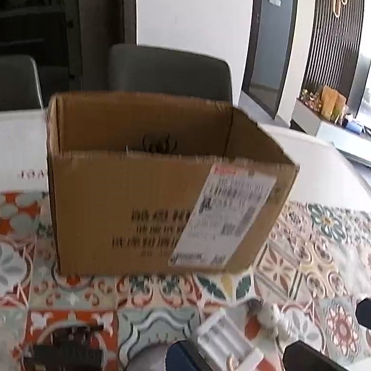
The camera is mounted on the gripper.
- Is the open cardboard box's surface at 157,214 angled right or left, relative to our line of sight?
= Right.
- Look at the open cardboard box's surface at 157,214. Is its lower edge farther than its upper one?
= Yes.
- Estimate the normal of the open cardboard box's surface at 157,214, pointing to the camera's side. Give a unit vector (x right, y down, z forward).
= x=0.28, y=0.60, z=-0.75
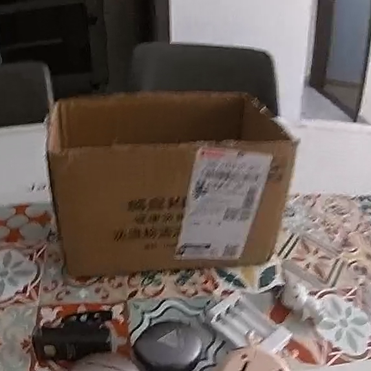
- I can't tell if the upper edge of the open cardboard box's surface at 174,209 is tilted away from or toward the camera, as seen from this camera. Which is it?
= Toward the camera.
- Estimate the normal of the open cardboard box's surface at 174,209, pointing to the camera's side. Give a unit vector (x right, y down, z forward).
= x=0.20, y=0.51, z=-0.84
